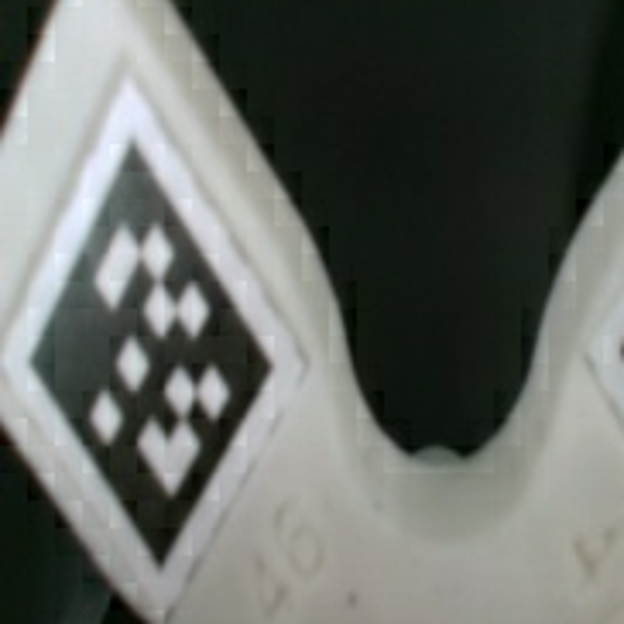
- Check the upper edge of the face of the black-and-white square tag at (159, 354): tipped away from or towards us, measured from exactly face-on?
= Towards
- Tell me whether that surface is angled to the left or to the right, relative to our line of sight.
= Left
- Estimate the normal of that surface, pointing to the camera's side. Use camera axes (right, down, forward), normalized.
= (-0.16, 0.25, -0.96)
